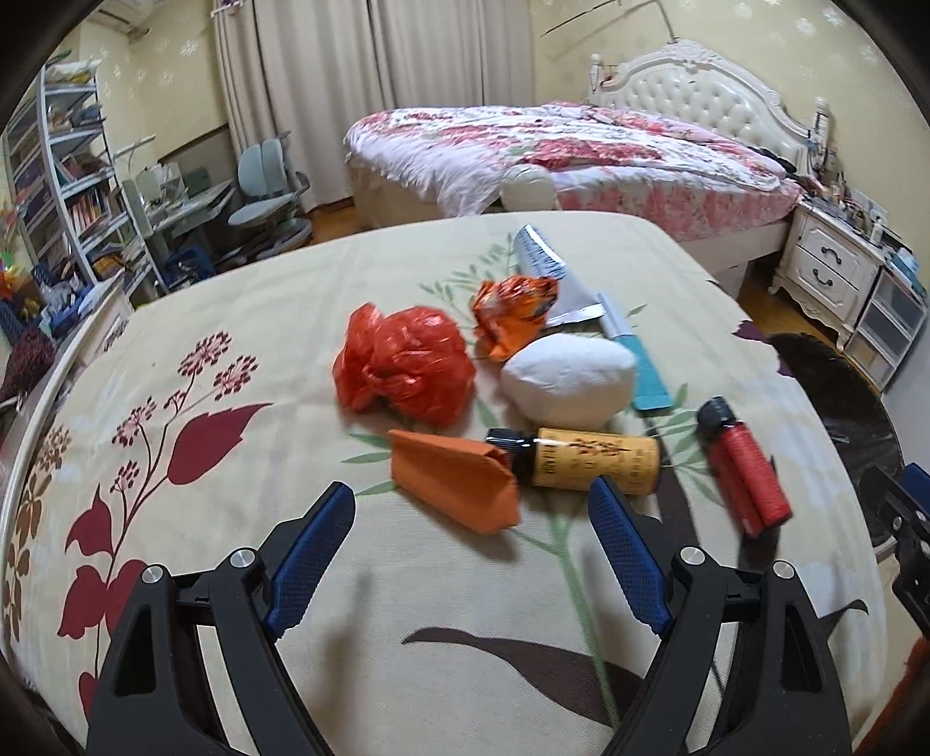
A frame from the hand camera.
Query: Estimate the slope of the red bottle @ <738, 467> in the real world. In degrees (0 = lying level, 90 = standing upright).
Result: 2°
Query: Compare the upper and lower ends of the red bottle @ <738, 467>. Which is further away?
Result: the upper end
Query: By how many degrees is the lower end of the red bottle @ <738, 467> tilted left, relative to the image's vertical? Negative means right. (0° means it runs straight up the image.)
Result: -24
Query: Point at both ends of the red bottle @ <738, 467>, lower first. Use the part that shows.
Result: <764, 534> and <706, 402>
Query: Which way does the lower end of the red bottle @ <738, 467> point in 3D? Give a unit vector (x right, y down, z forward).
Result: (0.09, 0.73, -0.67)
